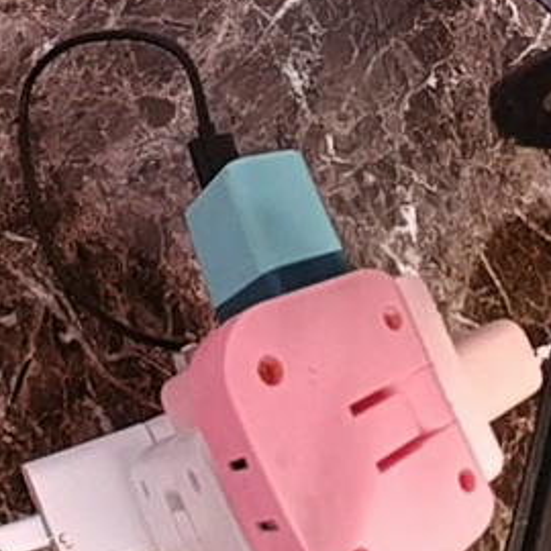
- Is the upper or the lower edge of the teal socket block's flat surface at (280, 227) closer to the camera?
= the lower edge
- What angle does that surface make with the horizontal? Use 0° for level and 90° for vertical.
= 3°
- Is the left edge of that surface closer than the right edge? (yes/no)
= yes
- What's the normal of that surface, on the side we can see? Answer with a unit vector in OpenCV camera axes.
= x=0.44, y=-0.34, z=-0.83
